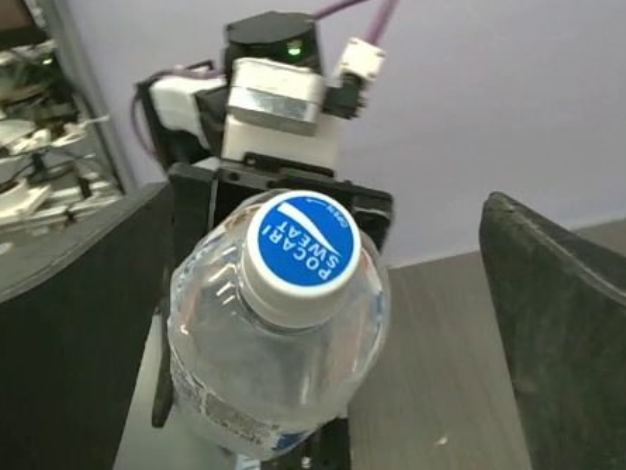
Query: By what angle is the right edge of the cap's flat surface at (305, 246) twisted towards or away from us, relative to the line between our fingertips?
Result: away from us by 6°
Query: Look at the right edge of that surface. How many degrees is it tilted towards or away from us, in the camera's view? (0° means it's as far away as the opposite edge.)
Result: away from us by 3°
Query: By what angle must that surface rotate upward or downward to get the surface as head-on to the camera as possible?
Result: turn it downward by 15°
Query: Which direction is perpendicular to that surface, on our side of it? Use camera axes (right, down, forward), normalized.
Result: x=0.07, y=-0.27, z=-0.96
